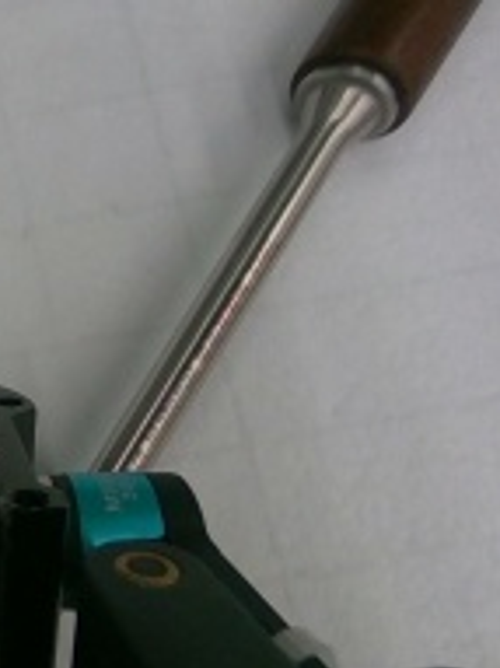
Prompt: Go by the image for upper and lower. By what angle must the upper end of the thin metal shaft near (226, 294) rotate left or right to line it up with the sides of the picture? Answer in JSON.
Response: {"turn": "left", "degrees": 32}

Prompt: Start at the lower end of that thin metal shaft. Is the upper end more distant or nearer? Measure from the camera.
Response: more distant

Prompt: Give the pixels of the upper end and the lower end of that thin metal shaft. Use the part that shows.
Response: (365, 70) and (110, 479)

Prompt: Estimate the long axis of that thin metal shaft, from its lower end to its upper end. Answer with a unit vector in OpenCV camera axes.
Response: (0.45, -0.82, 0.36)

